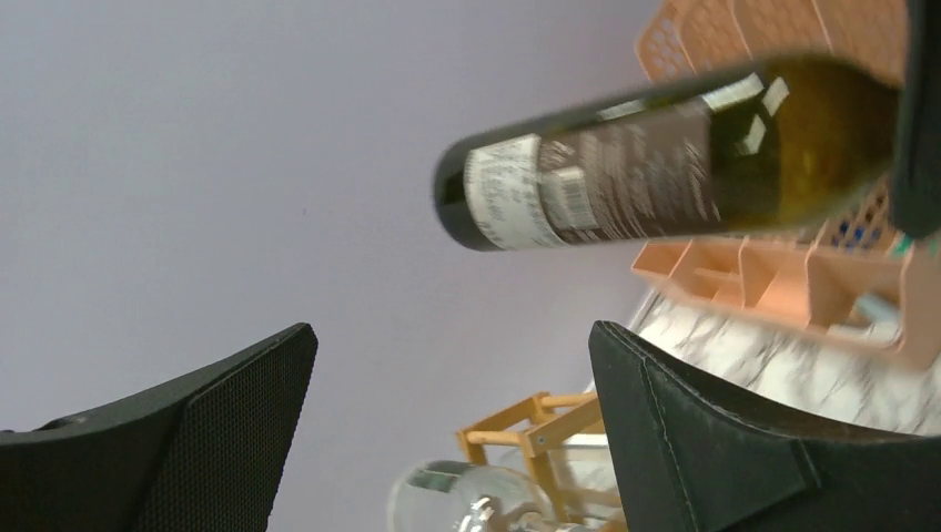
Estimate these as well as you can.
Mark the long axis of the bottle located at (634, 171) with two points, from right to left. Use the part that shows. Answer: (900, 121) and (435, 208)
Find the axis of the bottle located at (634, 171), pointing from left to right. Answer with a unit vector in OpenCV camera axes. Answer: (0.79, -0.07, -0.60)
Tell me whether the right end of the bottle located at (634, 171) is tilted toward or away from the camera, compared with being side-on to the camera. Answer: toward
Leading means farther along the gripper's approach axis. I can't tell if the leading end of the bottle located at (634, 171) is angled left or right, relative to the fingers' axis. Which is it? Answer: left
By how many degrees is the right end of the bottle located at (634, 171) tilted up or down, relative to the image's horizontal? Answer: up by 11 degrees
